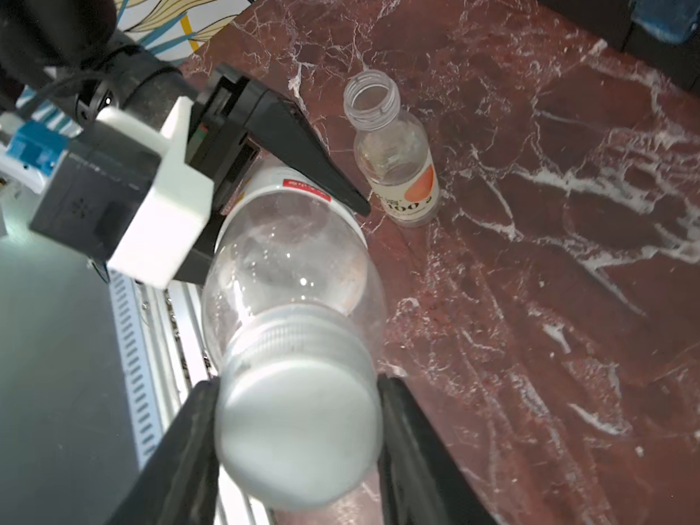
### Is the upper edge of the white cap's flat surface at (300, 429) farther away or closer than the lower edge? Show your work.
Normal (right, down, forward): x=0.14, y=0.30, z=-0.94
Result: closer

